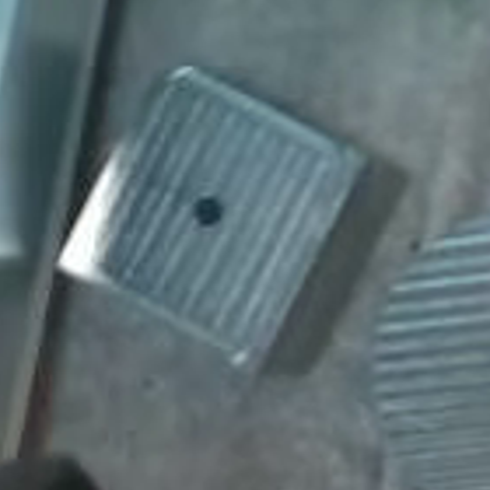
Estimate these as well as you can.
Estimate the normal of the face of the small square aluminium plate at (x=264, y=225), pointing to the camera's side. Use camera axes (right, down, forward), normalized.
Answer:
[-0.37, 0.00, -0.93]
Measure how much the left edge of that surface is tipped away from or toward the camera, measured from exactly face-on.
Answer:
21 degrees away from the camera
